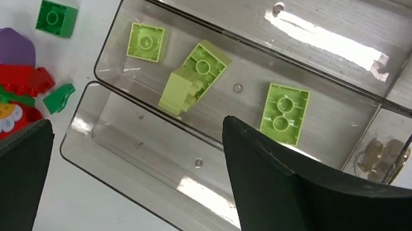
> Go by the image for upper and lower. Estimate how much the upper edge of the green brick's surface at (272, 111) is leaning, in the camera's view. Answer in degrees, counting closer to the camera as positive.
6
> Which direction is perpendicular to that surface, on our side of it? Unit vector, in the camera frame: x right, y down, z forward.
[-0.13, 0.11, -0.99]
